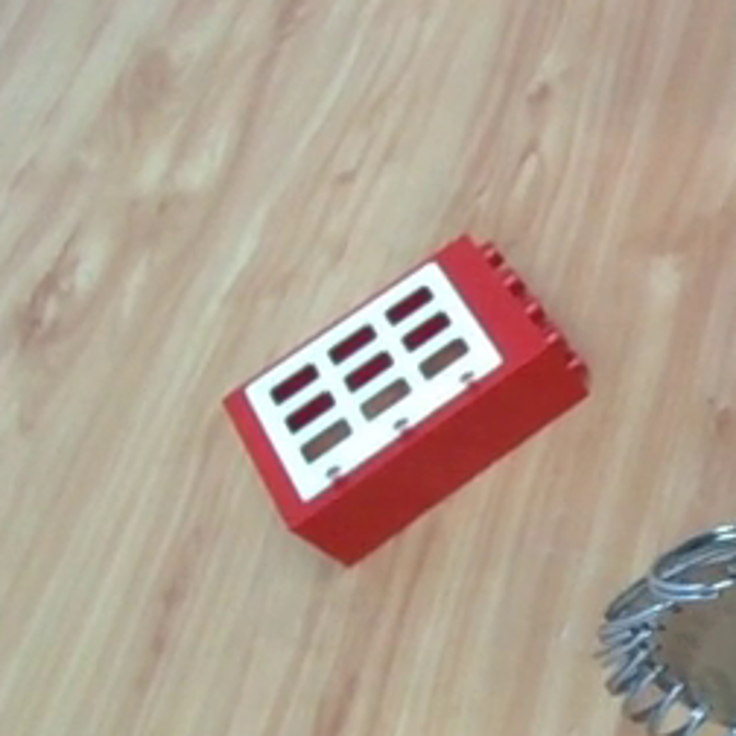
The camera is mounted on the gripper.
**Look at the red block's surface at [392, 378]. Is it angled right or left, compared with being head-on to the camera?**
Left.

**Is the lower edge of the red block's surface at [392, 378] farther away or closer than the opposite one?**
Closer.

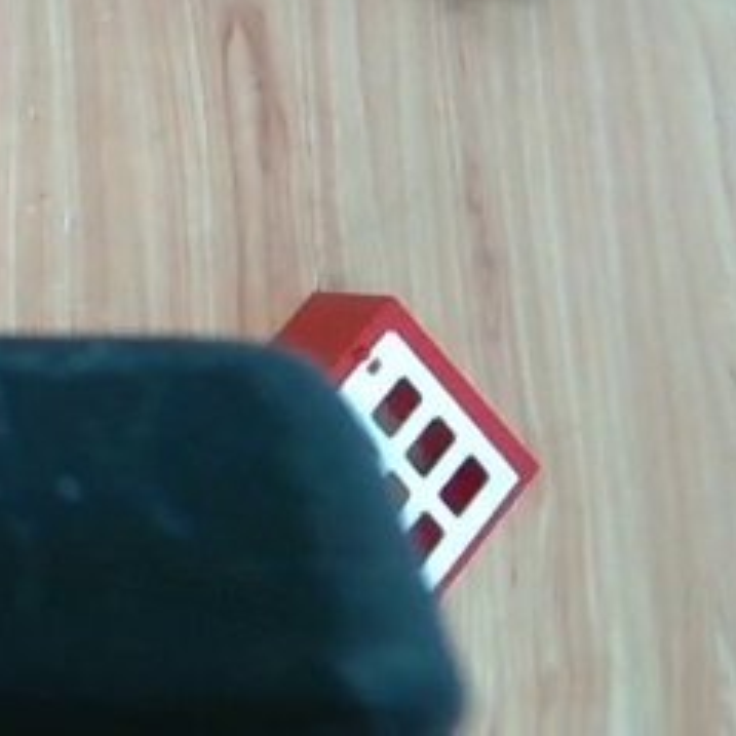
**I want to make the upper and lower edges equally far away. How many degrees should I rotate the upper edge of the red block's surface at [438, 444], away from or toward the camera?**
Turn it away from the camera by 6°.

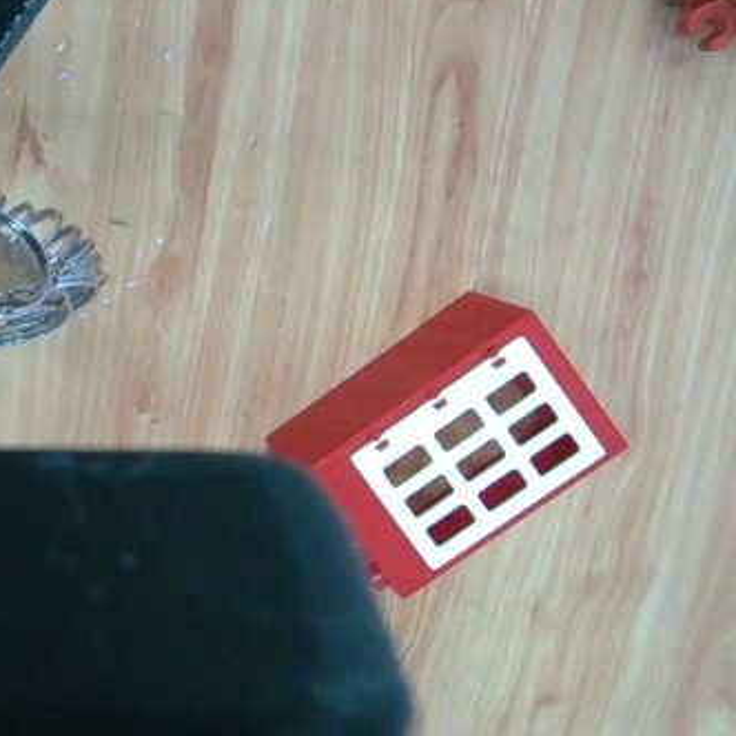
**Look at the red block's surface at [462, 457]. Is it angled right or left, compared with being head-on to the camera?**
Right.

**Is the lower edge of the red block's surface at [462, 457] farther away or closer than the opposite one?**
Farther away.

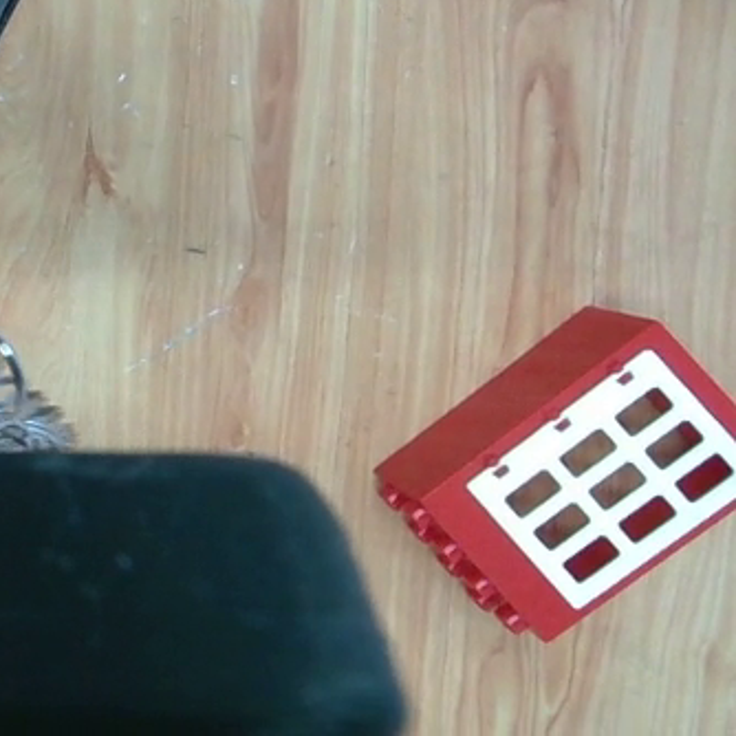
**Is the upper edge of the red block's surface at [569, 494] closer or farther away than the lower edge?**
Closer.

